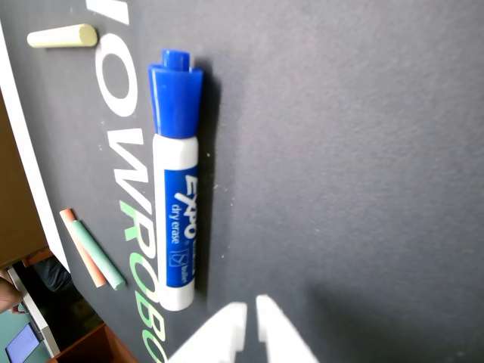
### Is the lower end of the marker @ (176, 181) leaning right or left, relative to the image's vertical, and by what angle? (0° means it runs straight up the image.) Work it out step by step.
Ends: lower (177, 310); upper (174, 50)
Result: Right by 1 degree.

